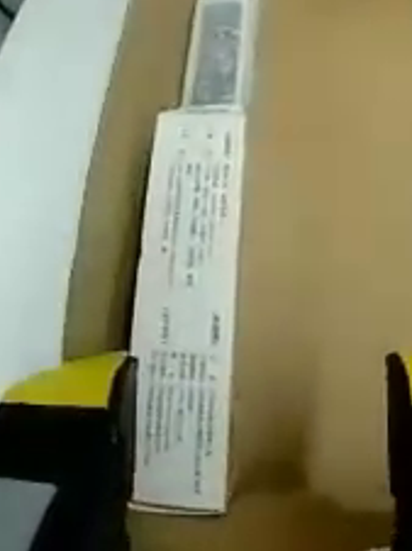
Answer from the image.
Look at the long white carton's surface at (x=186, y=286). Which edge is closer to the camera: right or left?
Right
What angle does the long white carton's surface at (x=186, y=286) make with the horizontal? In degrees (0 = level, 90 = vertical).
1 degree
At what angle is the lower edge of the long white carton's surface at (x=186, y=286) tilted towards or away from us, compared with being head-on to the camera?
Towards by 12 degrees
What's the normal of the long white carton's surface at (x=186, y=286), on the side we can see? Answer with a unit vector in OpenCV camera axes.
[-0.17, -0.22, -0.96]
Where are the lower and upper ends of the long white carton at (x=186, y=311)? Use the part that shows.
(x=181, y=511) and (x=198, y=107)
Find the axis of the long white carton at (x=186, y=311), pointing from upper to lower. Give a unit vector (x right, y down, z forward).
[-0.04, 0.97, -0.22]
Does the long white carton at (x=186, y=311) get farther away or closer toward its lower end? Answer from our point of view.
Closer
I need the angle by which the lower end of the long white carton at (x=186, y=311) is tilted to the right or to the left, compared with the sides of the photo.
Left by 2 degrees
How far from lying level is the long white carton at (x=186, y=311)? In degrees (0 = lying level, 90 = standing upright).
0 degrees
